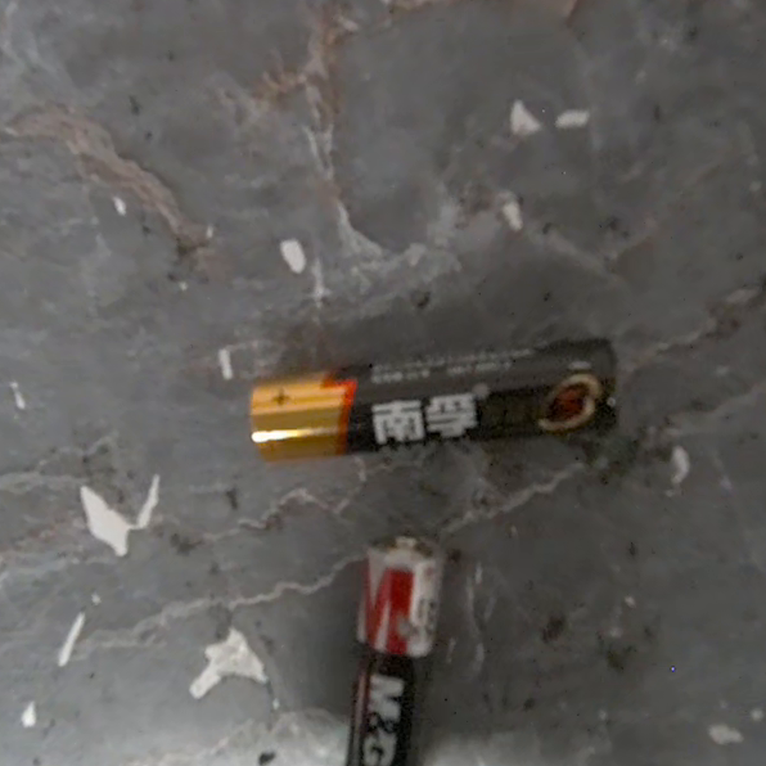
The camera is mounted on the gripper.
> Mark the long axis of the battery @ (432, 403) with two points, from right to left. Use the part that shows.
(617, 382) and (250, 424)
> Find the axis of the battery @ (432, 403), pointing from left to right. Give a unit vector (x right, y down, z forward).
(0.98, -0.11, -0.14)
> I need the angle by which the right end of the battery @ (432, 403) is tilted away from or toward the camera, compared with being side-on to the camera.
5 degrees toward the camera
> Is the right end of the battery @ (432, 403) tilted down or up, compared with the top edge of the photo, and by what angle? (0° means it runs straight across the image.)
6 degrees up
